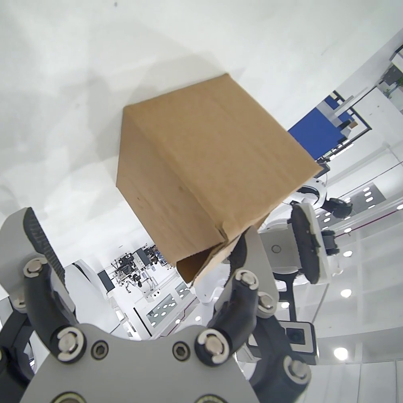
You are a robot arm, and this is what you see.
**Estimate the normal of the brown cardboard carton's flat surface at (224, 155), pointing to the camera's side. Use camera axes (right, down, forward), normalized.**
(0.38, -0.42, -0.82)

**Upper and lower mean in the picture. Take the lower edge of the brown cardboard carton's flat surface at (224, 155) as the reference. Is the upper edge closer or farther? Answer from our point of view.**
farther

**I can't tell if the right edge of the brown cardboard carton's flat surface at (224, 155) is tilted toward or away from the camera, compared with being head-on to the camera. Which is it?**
away

